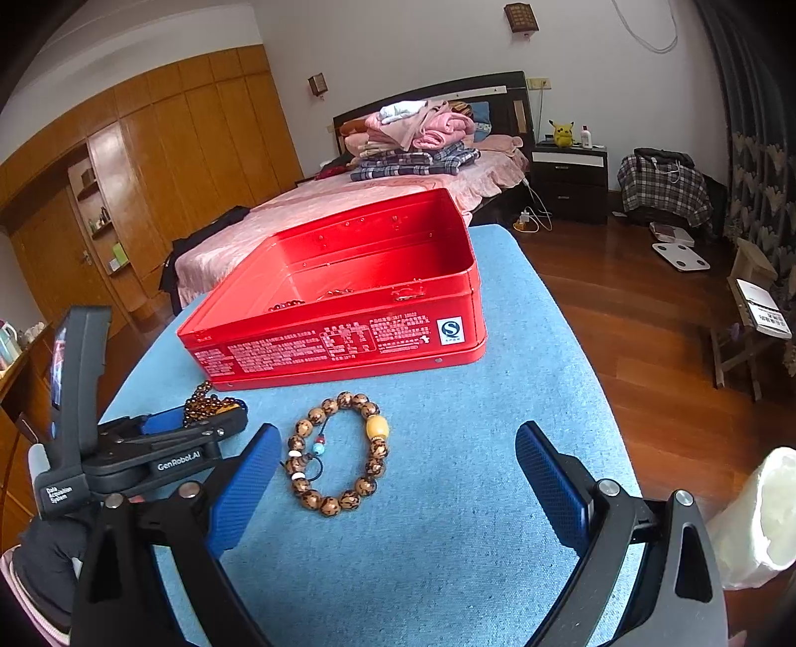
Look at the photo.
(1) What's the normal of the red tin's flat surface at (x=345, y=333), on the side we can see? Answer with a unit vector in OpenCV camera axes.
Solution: [-0.06, 0.59, -0.80]
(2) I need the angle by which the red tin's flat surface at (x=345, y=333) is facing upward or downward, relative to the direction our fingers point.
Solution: Down by 25 deg
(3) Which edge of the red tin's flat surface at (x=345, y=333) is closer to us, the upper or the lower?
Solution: Upper
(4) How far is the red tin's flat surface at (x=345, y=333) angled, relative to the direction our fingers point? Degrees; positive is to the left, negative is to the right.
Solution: 4
